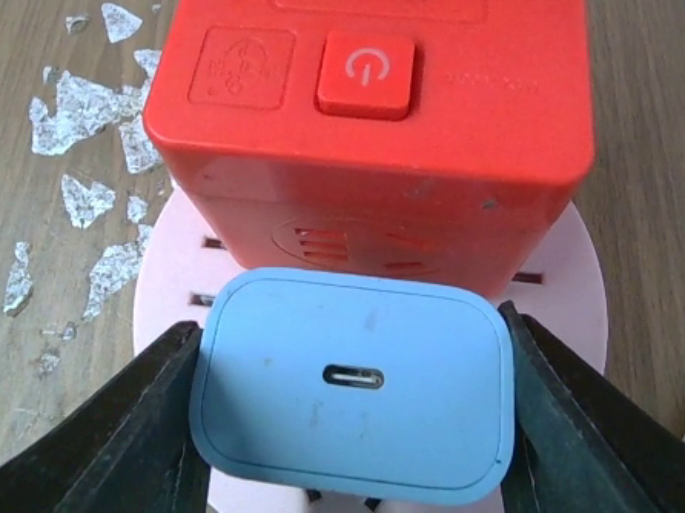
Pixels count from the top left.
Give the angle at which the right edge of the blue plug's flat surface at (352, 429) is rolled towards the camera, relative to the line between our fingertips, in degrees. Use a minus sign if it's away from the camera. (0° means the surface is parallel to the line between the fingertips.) 1
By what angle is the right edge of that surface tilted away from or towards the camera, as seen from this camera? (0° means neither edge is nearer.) Towards by 1°
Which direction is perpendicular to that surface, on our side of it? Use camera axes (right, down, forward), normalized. [-0.04, -0.31, -0.95]
